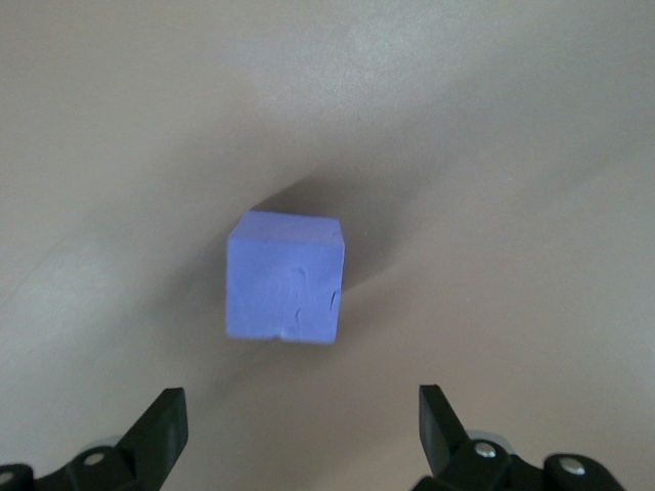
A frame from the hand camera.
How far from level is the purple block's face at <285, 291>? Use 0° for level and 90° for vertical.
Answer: 2 degrees
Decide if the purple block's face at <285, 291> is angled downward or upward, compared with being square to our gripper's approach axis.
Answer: down
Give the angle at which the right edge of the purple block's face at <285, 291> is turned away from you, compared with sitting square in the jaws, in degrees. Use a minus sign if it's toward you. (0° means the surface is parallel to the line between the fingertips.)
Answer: 2
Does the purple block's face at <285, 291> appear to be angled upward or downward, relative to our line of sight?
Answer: down
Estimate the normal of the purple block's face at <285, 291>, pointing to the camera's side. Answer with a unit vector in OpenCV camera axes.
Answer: x=0.03, y=0.27, z=-0.96
